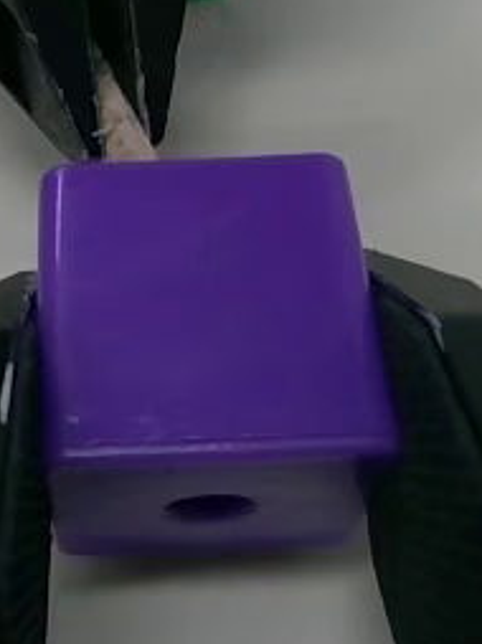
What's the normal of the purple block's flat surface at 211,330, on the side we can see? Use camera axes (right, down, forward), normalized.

x=0.10, y=-0.48, z=-0.87

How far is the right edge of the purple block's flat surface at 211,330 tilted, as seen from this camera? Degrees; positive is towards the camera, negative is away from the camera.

-5

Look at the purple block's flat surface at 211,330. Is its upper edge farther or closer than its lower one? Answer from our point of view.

farther

